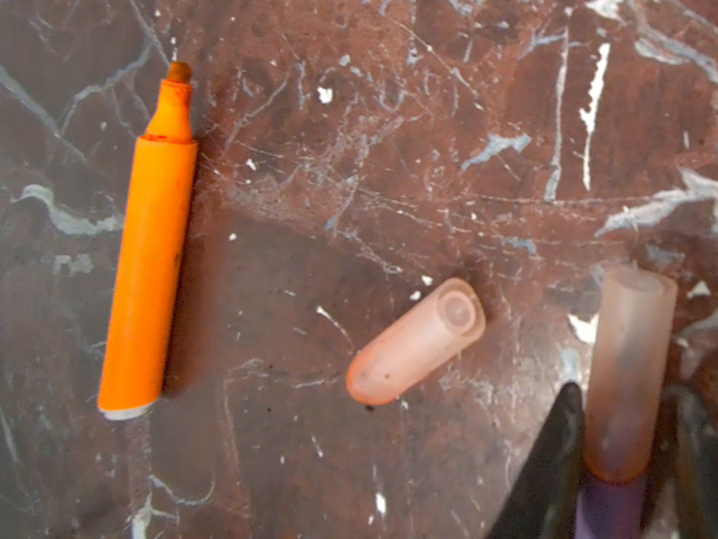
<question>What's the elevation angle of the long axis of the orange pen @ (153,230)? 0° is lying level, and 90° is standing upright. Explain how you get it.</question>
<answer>Ends: upper (178,61); lower (125,419)
Axis, lower to upper (right, down, forward): x=0.11, y=-0.91, z=-0.39
Up: x=-0.78, y=0.17, z=-0.60
Result: 0 degrees</answer>
